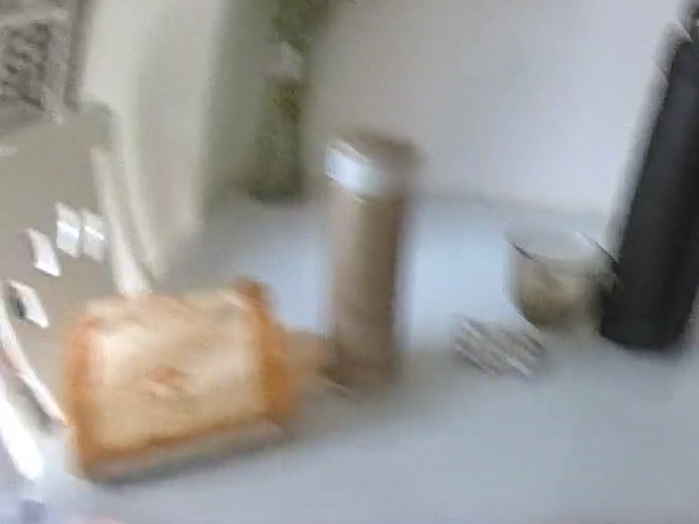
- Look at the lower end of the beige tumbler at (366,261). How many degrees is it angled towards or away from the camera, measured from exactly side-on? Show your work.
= Ends: lower (364,390); upper (380,133)
Axis, upper to lower (right, down, forward): [-0.03, 0.92, 0.39]
Result: Away by 24 deg.
